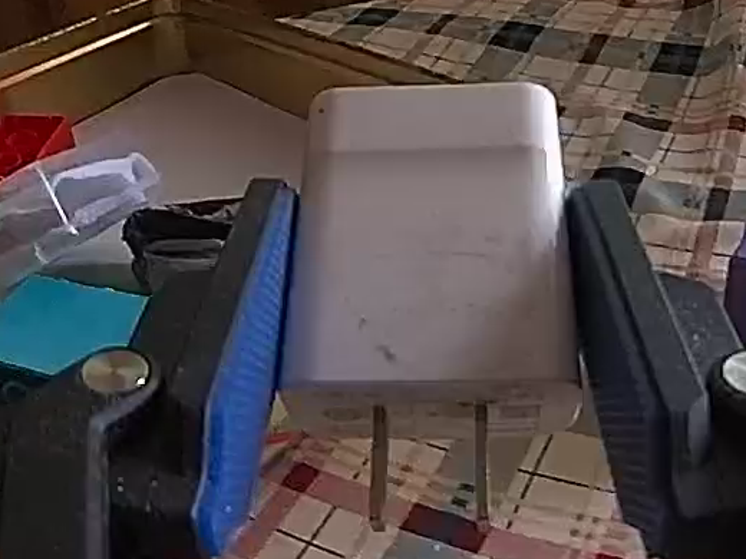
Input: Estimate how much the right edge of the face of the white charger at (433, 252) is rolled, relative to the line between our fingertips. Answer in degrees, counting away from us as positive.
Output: -1
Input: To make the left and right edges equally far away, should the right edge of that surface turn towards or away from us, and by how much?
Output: Turn it away from us by 1 degree.
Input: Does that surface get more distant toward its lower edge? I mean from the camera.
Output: No.
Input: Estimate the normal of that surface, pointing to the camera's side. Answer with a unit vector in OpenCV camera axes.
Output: x=-0.07, y=-0.47, z=-0.88
